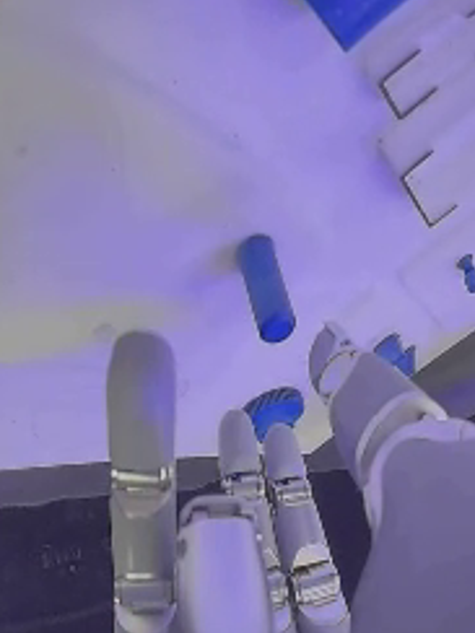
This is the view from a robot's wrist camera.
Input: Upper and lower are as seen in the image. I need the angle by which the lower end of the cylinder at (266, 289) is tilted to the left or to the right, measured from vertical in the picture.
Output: to the right by 17°
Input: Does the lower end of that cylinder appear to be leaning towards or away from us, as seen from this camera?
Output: towards us
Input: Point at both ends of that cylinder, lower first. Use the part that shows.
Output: (281, 341) and (250, 237)
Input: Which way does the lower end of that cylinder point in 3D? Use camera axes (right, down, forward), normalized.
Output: (0.26, 0.76, -0.60)
